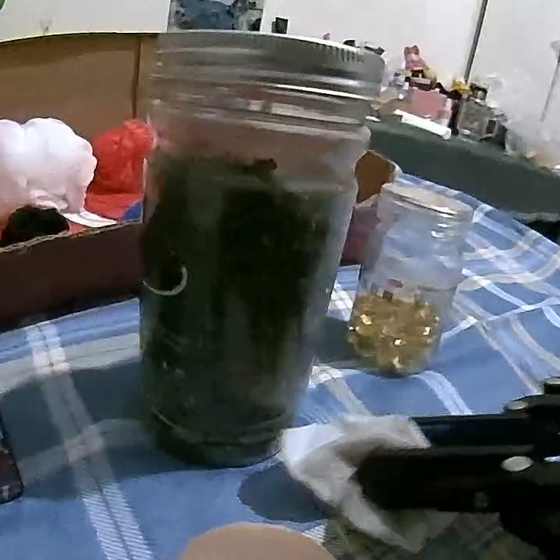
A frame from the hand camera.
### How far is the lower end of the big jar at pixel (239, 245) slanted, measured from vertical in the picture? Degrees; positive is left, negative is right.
7

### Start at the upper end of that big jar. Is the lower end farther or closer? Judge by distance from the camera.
farther

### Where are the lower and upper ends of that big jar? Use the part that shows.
(215, 467) and (270, 31)

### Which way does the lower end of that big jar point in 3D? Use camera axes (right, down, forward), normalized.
[-0.15, 0.90, 0.41]

